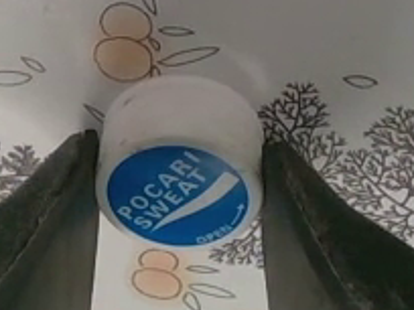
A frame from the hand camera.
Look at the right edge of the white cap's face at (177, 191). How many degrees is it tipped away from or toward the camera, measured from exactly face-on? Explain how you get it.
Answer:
Normal (right, down, forward): [0.00, 0.64, -0.77]
Result: toward by 3 degrees
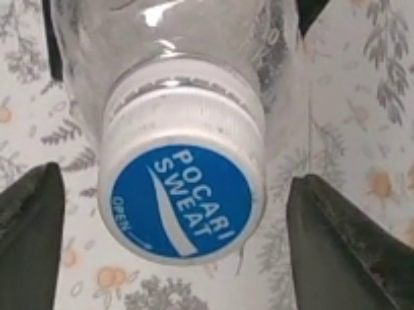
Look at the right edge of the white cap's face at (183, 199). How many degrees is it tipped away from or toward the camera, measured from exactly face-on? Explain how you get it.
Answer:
Normal (right, down, forward): [0.06, 0.50, -0.86]
Result: away by 2 degrees
